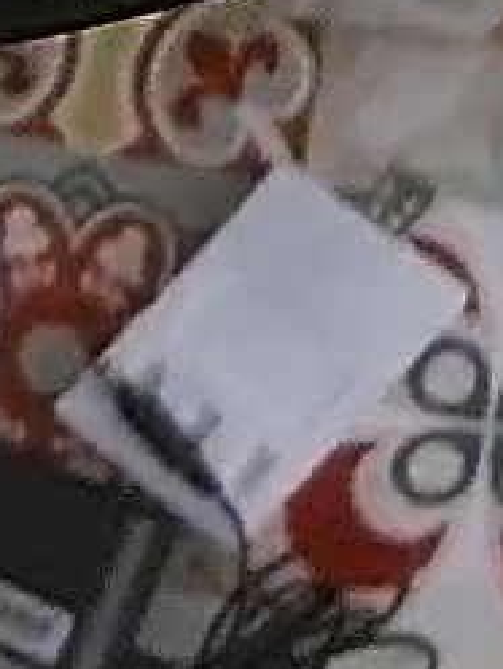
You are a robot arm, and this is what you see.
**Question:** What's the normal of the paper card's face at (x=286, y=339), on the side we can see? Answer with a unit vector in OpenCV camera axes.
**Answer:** [-0.16, 0.10, -0.98]

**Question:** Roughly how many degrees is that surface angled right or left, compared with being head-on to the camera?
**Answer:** 8 degrees left

